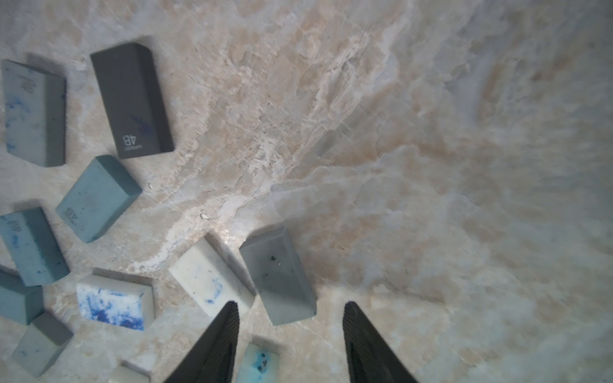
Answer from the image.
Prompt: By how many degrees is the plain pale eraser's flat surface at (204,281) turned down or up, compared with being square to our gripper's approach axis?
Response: Up by 13°

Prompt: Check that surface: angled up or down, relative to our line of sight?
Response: Down

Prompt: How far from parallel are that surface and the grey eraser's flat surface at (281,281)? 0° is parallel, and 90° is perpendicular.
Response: 3°

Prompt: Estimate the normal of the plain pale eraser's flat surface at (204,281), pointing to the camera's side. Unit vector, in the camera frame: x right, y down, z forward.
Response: [-0.07, 0.23, -0.97]

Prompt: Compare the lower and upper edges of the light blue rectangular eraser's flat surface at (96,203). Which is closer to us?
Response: The upper edge

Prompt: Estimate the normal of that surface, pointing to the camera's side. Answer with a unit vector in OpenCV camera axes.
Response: [-0.07, 0.26, -0.96]

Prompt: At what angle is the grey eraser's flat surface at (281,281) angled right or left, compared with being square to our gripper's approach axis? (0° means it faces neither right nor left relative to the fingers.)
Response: Left by 10°

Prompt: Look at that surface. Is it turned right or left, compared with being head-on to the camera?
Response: Left

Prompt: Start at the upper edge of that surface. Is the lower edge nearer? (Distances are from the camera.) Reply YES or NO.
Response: NO

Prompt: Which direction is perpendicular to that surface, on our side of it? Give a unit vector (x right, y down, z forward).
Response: [-0.11, 0.23, -0.97]

